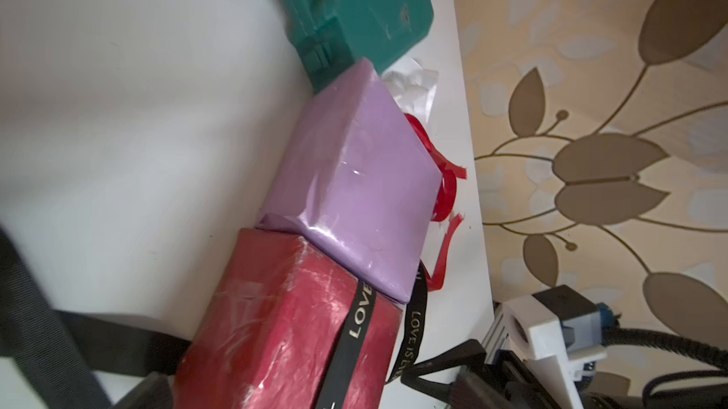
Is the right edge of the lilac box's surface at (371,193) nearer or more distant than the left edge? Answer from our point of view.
more distant
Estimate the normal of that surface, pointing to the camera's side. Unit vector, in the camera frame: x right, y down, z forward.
(0.77, -0.05, -0.63)
